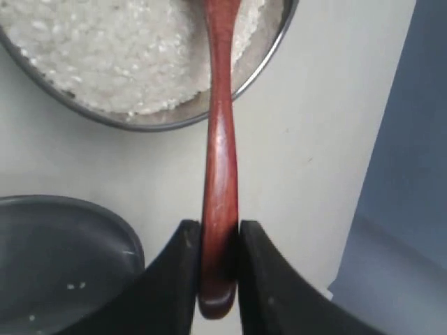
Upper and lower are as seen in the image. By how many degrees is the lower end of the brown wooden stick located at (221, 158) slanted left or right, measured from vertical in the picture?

0 degrees

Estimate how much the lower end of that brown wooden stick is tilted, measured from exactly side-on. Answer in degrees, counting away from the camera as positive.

-12

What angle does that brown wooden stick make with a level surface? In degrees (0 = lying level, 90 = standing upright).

33 degrees

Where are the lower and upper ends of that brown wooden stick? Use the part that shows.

(220, 318) and (221, 0)

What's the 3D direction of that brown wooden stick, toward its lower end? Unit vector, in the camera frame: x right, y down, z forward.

x=0.00, y=0.99, z=-0.15

